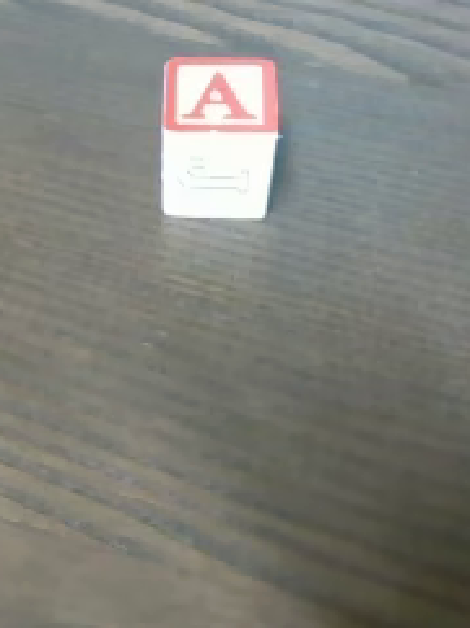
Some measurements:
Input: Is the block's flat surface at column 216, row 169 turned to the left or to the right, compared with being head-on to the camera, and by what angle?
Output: 2° to the left.
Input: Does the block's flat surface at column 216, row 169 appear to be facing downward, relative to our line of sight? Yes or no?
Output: Yes.
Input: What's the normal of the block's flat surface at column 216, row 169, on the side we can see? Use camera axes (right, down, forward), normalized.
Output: [-0.02, 0.78, -0.63]
